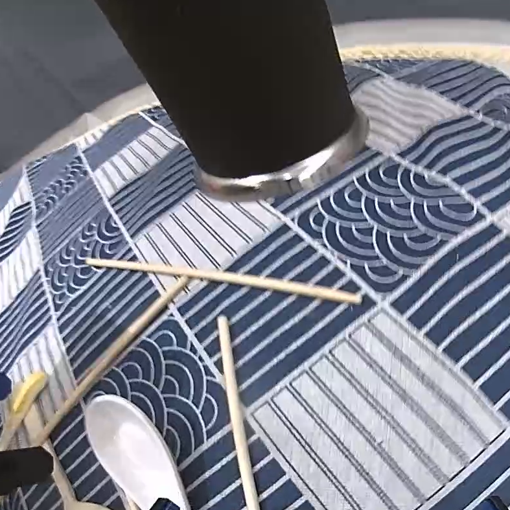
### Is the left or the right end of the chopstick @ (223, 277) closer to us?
right

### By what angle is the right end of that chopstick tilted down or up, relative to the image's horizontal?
down by 8°

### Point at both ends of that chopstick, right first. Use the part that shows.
(361, 301) and (84, 261)

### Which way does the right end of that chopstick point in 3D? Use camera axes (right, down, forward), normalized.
x=0.84, y=0.11, z=-0.53

